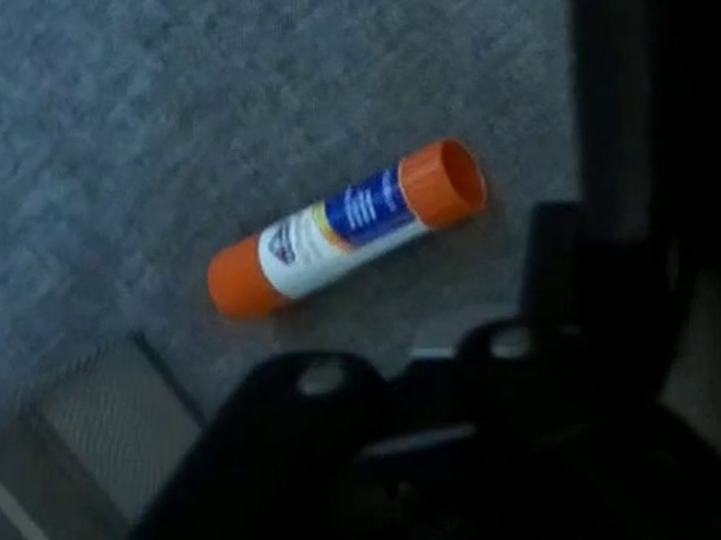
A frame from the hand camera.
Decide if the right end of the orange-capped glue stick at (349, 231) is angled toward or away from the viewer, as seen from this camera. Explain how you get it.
Ends: right (477, 164); left (213, 302)
Axis, left to right (right, down, forward): [0.74, -0.37, -0.56]
Result: toward

